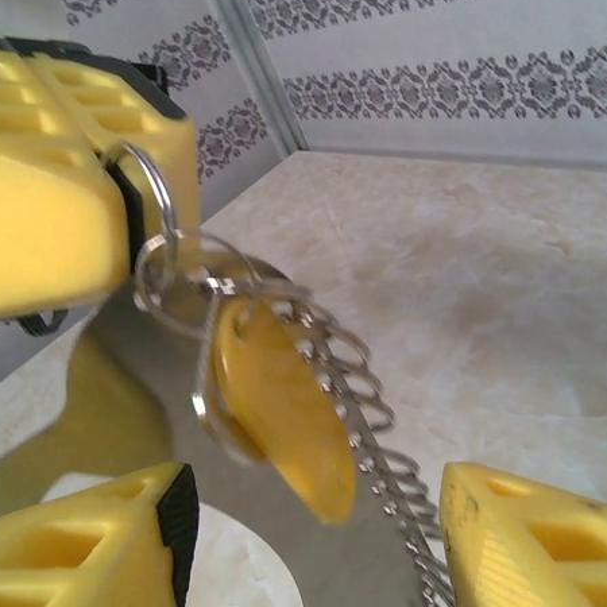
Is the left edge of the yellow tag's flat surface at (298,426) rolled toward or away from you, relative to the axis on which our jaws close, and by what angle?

Toward me by 43°

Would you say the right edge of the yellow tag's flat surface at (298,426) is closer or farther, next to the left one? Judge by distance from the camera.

Farther

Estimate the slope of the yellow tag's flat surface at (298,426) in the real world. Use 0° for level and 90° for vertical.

80°

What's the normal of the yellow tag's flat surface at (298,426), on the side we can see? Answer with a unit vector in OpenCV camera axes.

x=0.67, y=-0.03, z=-0.74

